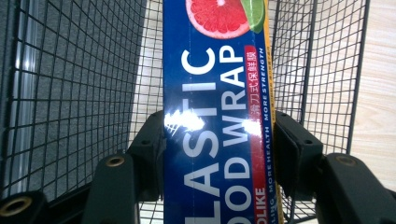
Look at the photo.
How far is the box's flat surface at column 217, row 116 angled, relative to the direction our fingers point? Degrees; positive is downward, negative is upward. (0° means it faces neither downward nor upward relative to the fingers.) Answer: -26
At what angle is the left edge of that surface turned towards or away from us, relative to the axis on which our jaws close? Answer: 3 degrees away
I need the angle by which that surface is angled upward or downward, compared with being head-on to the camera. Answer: 7 degrees up
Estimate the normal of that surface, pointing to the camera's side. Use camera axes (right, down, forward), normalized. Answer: (-0.05, -0.15, -0.99)
